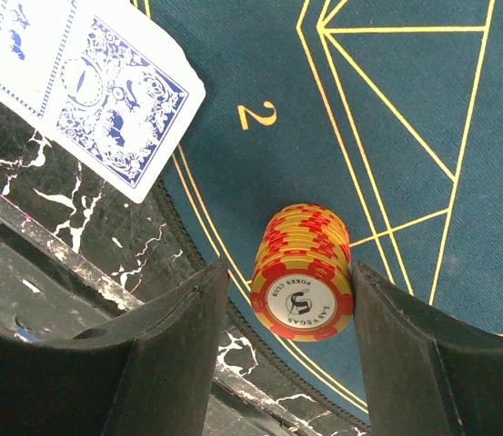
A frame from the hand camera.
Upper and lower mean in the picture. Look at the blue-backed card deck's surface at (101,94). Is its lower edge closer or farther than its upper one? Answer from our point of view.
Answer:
farther
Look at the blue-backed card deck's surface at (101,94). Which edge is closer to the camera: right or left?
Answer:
right
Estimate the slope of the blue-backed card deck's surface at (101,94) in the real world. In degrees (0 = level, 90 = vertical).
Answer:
2°
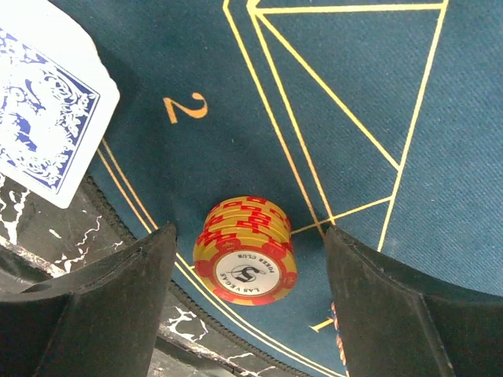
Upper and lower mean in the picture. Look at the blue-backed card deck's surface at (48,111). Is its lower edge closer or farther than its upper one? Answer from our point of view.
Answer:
farther
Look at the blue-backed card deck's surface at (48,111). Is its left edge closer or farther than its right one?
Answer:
farther
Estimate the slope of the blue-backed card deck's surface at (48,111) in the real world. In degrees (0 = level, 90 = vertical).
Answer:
4°
